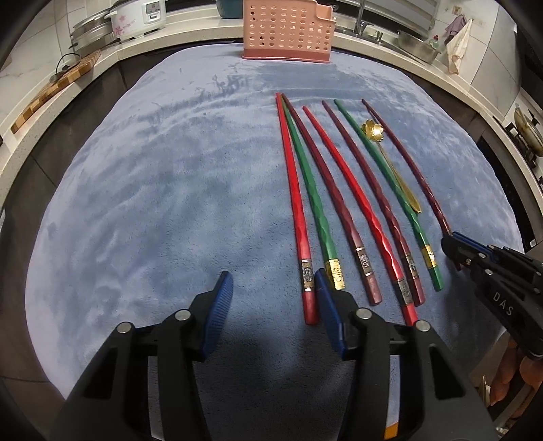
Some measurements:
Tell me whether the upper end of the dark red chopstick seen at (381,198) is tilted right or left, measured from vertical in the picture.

Left

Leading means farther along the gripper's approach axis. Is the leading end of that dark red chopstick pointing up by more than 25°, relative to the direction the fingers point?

Yes

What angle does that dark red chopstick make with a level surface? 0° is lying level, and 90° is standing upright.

0°

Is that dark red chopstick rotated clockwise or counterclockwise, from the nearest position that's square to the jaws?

Counterclockwise

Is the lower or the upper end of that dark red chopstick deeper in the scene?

Upper

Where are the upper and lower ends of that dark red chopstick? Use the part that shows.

(322,101) and (421,304)

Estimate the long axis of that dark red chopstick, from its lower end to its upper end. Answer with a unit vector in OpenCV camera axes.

(-0.18, -0.86, 0.47)

